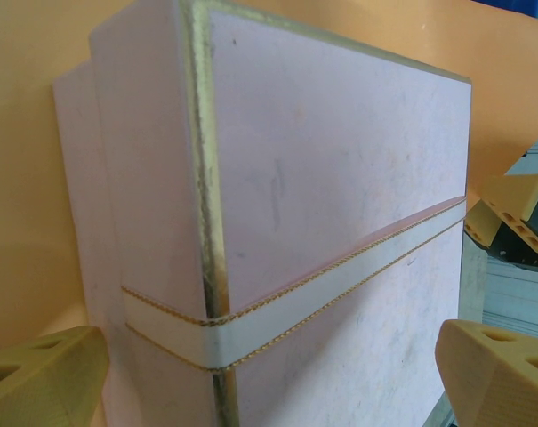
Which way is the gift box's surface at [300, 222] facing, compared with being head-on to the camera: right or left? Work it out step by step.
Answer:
Normal (right, down, forward): (0.70, 0.08, -0.71)
Result: Right
